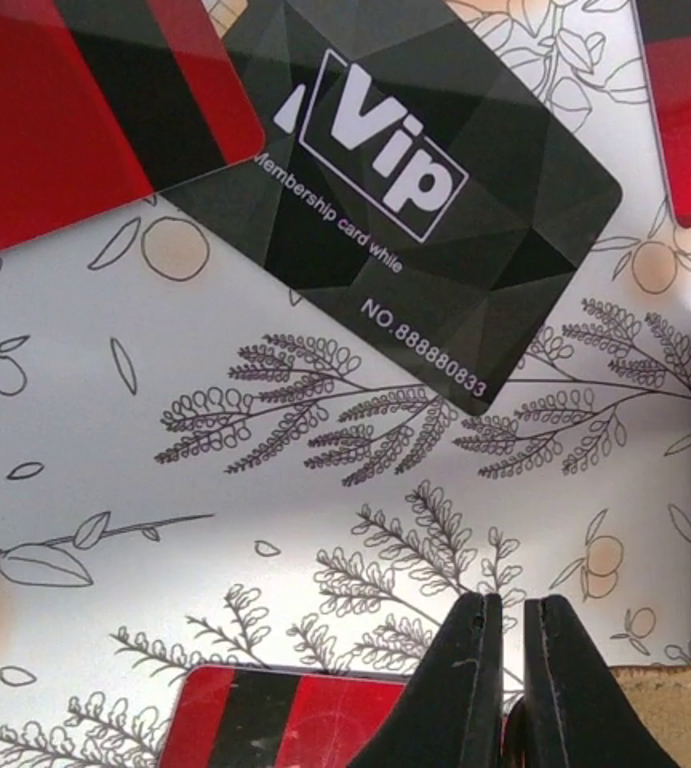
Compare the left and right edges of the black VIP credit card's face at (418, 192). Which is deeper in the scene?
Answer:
the right edge
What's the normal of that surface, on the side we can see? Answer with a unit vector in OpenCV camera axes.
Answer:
(0.25, 0.12, -0.96)
